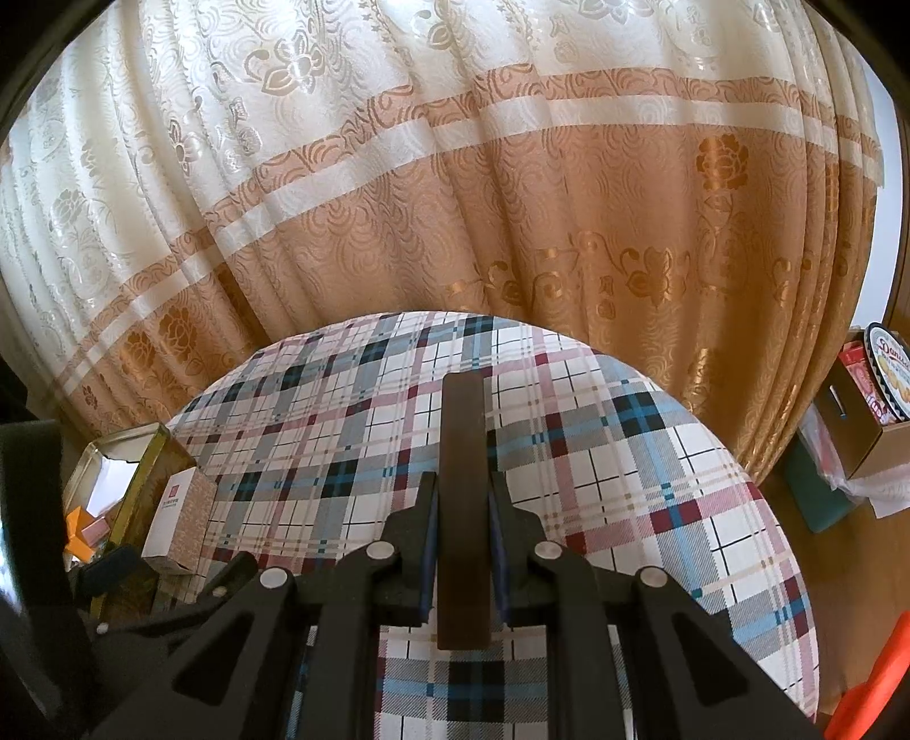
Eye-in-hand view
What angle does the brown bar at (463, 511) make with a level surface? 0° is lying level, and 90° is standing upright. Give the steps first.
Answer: Ends: upper (461, 371); lower (465, 650)
Axis, lower to upper (right, down, forward): (0.00, -0.82, 0.58)
Up: (-0.33, -0.72, -0.61)
Result: 13 deg
